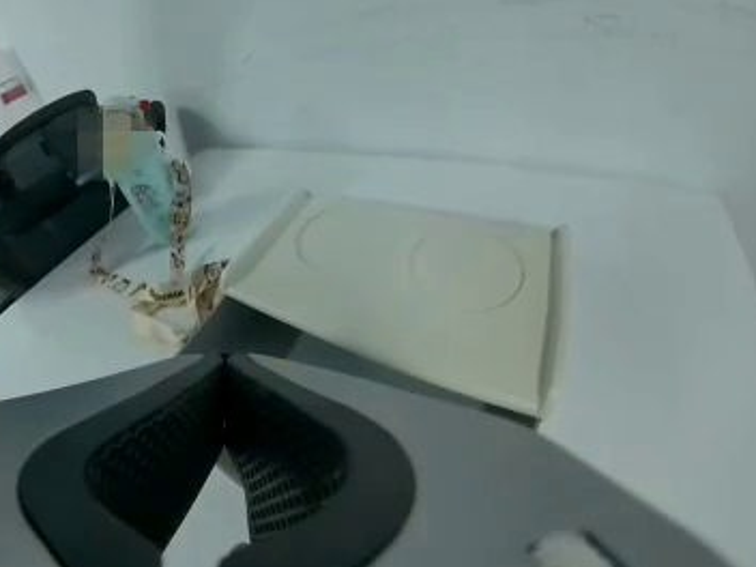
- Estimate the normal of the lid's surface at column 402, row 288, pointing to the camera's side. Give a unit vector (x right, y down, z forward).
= x=-0.07, y=-0.60, z=-0.80
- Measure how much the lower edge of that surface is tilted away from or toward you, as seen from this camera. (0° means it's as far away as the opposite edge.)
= 36 degrees toward
